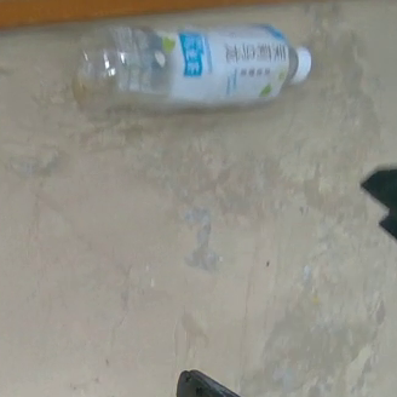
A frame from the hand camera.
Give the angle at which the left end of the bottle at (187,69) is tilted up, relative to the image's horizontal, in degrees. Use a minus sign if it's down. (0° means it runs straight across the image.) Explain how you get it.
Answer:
Ends: left (73,75); right (311,62)
Result: -3
